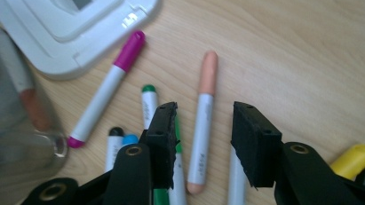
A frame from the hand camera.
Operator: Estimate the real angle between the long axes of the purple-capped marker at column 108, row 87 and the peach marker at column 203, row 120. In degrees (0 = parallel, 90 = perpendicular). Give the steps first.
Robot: Ends: upper column 142, row 32; lower column 71, row 147
Axis, lower to upper (right, down, forward): x=0.47, y=-0.87, z=0.16
Other ends: upper column 210, row 50; lower column 194, row 194
Other axis, lower to upper: x=0.14, y=-0.97, z=0.22
Result: 20 degrees
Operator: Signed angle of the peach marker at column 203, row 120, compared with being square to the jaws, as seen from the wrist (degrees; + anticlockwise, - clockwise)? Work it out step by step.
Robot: Ends: upper column 210, row 50; lower column 194, row 194
Axis, lower to upper (right, down, forward): x=0.14, y=-0.97, z=0.22
Fingers: x=0.02, y=-0.30, z=0.95
Result: -8
